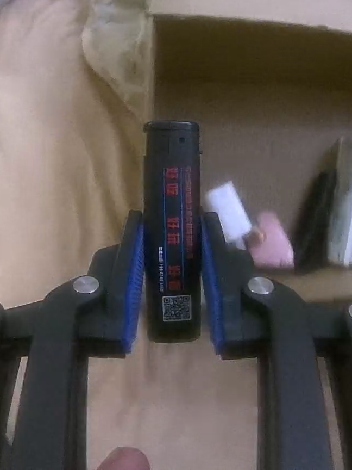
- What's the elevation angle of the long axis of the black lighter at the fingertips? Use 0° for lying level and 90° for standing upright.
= 13°
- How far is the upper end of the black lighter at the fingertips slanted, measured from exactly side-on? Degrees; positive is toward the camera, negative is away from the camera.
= 1
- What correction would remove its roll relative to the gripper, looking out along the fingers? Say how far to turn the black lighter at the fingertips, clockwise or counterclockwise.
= turn it 1° clockwise
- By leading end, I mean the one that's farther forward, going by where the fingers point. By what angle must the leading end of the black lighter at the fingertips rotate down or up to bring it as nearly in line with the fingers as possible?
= turn it 58° down
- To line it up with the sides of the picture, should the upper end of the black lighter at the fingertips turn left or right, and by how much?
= turn it 1° right
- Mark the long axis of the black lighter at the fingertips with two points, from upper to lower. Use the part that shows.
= (172, 121) and (174, 342)
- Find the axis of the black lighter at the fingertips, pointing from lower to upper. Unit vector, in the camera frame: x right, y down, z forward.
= [-0.01, -1.00, -0.02]
